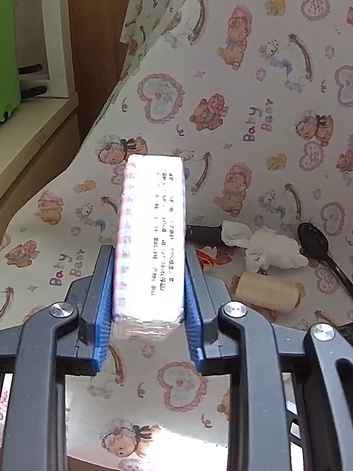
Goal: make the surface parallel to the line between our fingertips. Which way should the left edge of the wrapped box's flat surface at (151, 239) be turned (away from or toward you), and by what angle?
turn it away from me by 2 deg
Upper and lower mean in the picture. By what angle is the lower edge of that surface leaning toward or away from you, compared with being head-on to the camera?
toward me by 25 deg
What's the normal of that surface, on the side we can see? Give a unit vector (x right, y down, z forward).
[0.14, -0.43, -0.89]
